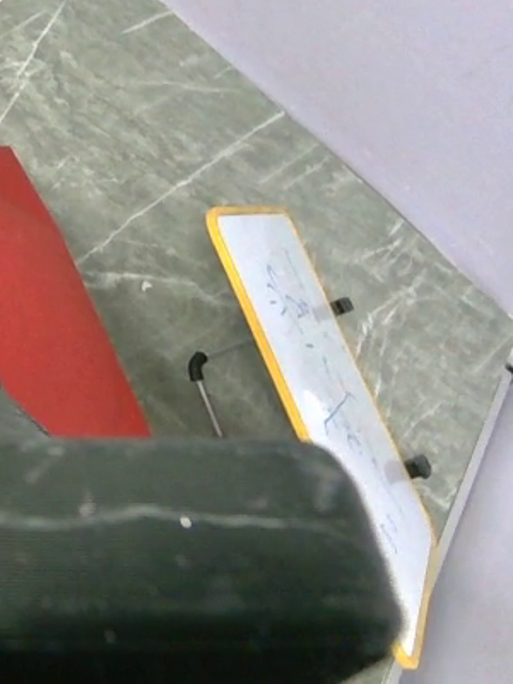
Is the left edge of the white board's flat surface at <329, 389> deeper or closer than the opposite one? closer
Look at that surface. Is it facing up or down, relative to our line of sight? up
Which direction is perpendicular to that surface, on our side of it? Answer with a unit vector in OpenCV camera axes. [0.89, -0.33, -0.30]
